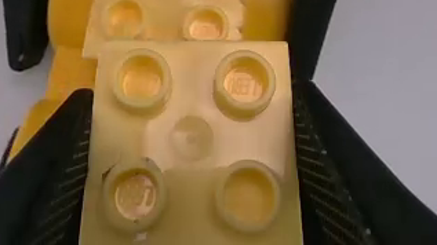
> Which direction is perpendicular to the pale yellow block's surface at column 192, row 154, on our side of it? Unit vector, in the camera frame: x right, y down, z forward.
[0.03, -0.19, -0.98]
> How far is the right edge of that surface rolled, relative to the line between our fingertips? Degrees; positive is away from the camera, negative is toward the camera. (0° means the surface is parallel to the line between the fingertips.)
-1
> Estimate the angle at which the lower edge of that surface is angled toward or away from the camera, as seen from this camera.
Toward the camera by 8 degrees
